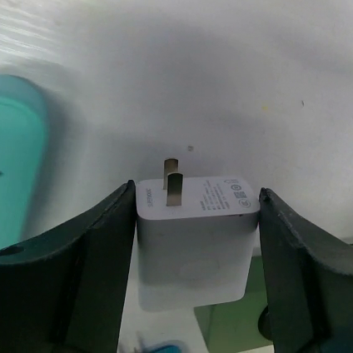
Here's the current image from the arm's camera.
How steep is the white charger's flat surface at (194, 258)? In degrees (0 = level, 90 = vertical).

7 degrees

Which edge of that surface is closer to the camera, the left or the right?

left

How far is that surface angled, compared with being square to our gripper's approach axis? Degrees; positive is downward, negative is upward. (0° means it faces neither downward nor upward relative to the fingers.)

-22

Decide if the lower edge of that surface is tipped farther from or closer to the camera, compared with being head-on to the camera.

farther

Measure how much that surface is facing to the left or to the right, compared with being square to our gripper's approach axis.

15 degrees right

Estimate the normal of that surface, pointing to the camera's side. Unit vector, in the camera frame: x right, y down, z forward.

x=0.14, y=0.52, z=-0.84

